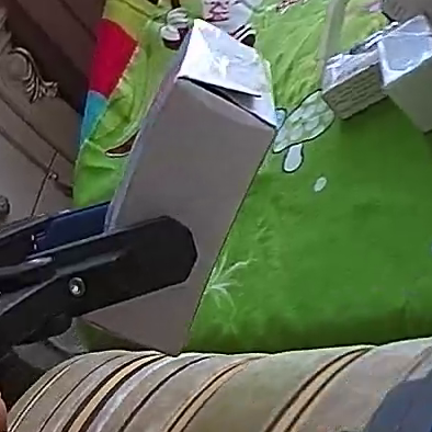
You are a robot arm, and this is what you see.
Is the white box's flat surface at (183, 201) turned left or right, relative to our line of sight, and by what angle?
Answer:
6° left
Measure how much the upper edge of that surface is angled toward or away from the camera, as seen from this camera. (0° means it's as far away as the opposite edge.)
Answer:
29° toward the camera
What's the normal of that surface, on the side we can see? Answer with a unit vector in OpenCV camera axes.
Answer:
(-0.04, 0.50, -0.87)
